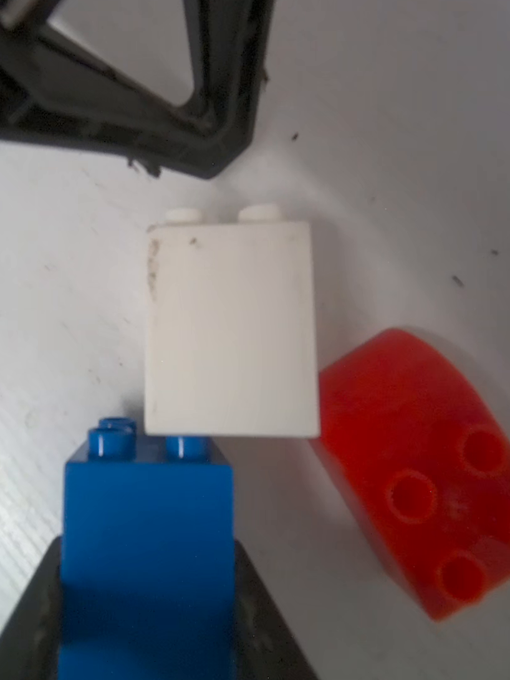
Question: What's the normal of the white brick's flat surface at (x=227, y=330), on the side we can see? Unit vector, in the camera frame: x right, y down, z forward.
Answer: [0.16, -0.07, -0.98]

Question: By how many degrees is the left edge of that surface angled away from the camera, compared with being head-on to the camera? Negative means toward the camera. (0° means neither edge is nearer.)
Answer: -6

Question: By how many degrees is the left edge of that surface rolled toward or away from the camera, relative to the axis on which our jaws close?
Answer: 6 degrees away from the camera

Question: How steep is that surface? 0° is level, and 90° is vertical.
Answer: 1 degree

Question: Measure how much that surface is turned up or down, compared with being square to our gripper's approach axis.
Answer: 33 degrees up

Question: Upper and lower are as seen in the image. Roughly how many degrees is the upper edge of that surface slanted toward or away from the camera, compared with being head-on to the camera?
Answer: 5 degrees away from the camera

